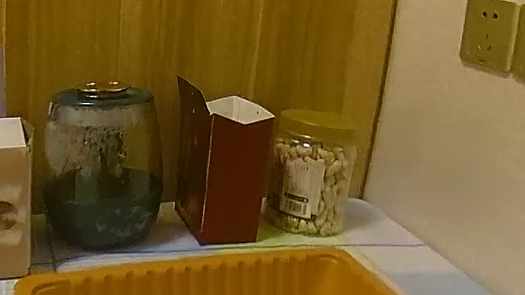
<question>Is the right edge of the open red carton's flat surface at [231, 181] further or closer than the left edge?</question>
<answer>Further.</answer>
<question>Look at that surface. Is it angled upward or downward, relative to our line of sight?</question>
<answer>Down.</answer>
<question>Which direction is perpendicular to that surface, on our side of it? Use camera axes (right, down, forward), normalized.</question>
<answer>x=0.36, y=0.29, z=-0.89</answer>
